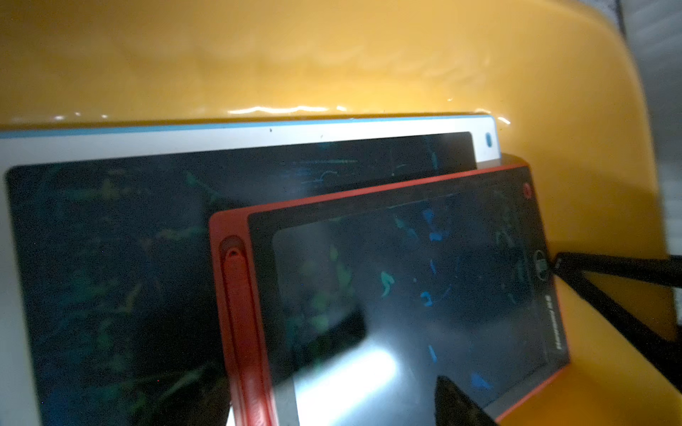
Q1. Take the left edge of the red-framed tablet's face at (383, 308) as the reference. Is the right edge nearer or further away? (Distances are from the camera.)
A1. Further away.

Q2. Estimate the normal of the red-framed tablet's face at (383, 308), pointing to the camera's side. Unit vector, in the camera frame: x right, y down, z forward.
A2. x=0.40, y=-0.02, z=-0.91

